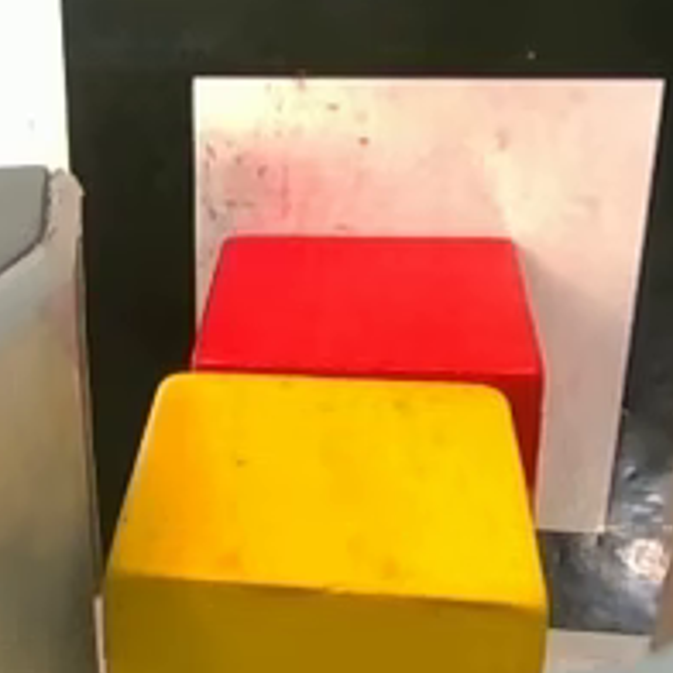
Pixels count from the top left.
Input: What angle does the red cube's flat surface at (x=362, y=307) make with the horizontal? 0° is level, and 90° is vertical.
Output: 89 degrees.
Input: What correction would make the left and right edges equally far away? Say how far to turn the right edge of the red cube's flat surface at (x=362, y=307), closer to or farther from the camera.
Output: Turn it 4 degrees closer to the camera.
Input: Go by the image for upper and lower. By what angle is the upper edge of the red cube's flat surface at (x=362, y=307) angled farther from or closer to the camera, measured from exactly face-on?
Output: 64 degrees farther.
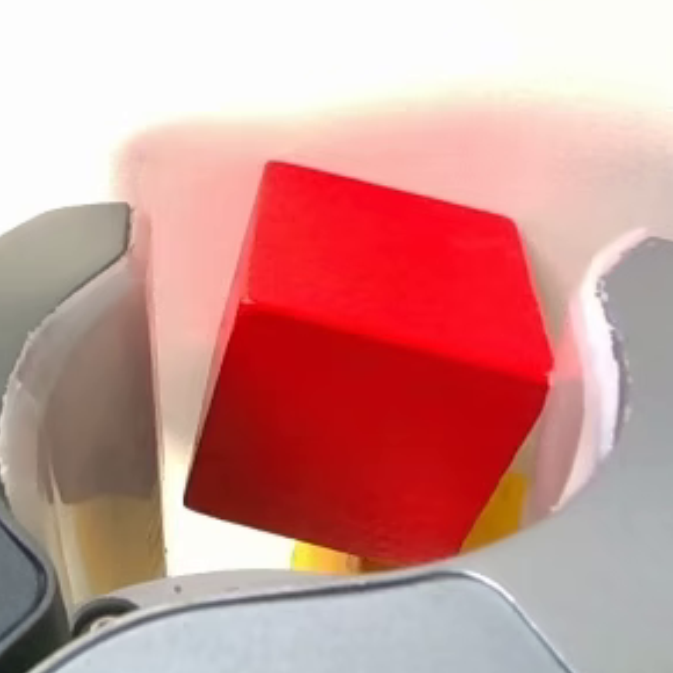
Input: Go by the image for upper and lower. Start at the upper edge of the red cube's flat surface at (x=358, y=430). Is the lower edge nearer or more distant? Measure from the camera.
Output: More distant.
